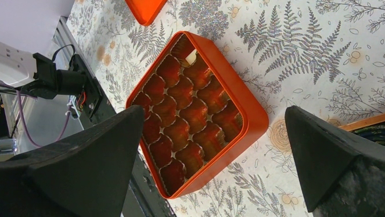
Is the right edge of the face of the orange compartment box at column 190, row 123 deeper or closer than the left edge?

closer

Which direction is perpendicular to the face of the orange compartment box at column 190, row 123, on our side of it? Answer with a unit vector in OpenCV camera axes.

(-0.66, -0.06, -0.75)

